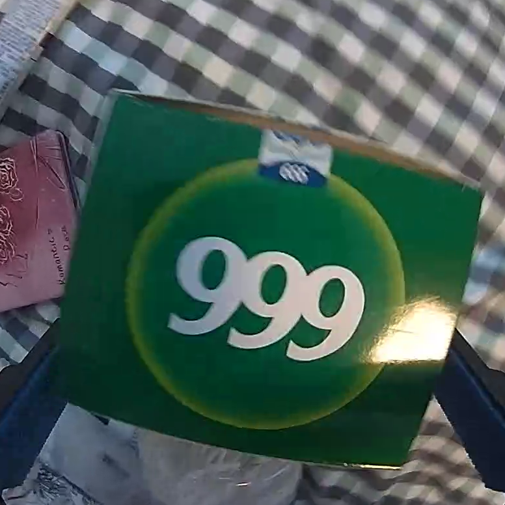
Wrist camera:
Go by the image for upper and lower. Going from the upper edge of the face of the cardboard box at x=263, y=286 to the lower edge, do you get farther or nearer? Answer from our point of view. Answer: farther
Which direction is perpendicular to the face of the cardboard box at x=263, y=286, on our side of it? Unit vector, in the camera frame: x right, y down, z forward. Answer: [-0.03, 0.09, -1.00]
